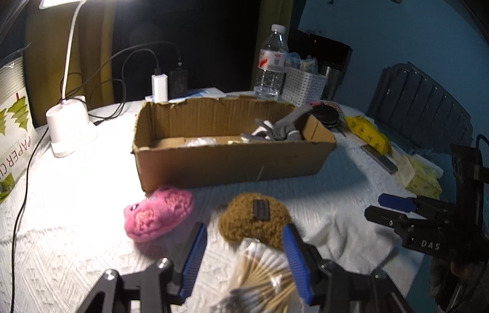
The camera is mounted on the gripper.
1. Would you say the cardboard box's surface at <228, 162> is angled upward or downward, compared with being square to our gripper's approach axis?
Downward.
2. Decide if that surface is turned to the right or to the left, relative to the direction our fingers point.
To the right.
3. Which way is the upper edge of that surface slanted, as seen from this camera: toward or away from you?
Toward me.
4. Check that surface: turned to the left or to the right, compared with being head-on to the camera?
To the right.
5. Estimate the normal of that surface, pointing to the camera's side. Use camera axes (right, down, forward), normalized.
(0.28, 0.71, -0.65)
